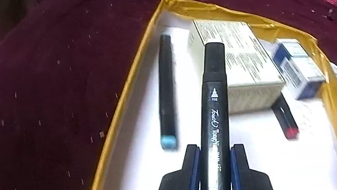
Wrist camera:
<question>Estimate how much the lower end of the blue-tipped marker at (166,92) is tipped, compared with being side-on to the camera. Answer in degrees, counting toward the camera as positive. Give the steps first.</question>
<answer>Ends: lower (170,150); upper (165,33)
Axis, upper to lower (right, down, forward): [0.04, 0.76, -0.65]
Result: 44</answer>
